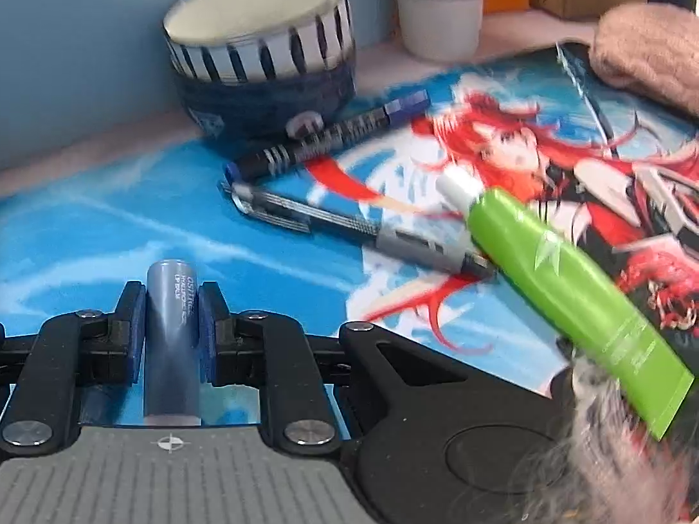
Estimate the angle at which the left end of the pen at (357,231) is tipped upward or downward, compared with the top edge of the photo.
16 degrees up
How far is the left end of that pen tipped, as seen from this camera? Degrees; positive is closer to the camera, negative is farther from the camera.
-15
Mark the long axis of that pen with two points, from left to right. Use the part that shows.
(217,191) and (494,271)
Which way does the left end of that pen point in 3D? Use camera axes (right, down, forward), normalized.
[-0.93, -0.30, 0.24]
